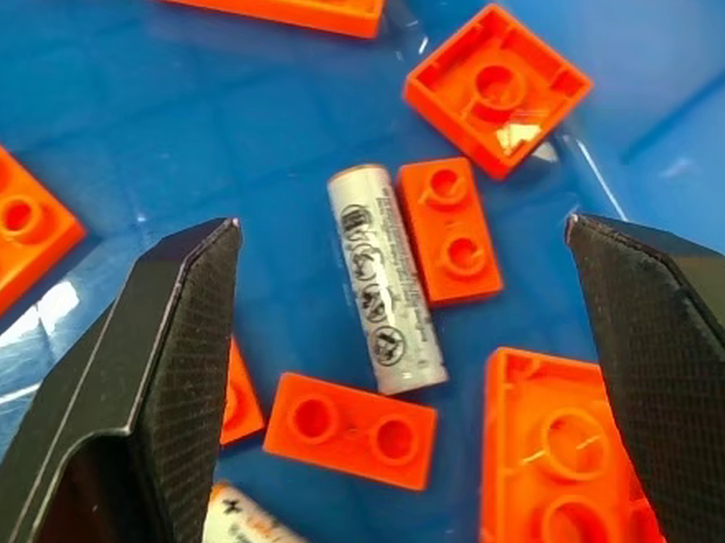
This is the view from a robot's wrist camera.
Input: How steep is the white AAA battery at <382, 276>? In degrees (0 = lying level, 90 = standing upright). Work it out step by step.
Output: Ends: upper <353, 168>; lower <413, 389>
Axis, lower to upper (right, down, forward): x=-0.25, y=-0.95, z=0.17
Up: x=0.12, y=-0.27, z=-0.95
Result: 4 deg
